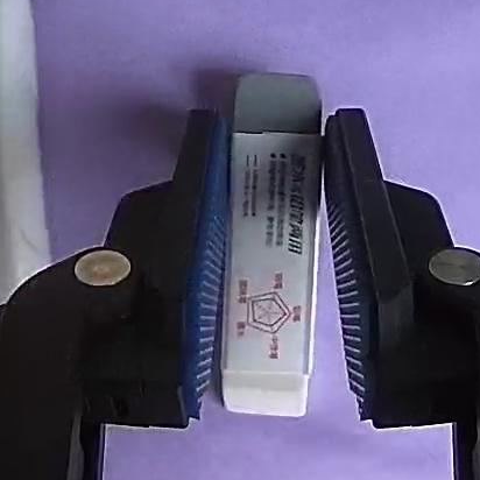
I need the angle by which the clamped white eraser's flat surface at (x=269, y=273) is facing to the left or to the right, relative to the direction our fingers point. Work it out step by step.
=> Normal (right, down, forward): [-0.09, 0.02, -1.00]
Fingers: [0.04, -0.62, 0.78]
Result: To the left by 4 degrees
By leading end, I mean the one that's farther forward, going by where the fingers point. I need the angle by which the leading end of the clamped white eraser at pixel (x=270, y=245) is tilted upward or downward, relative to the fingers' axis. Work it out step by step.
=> Ends: upper (x=280, y=73); lower (x=261, y=415)
Axis, lower to upper (right, down, forward): [0.06, -1.00, -0.02]
Fingers: [0.04, -0.62, 0.78]
Result: Upward by 53 degrees
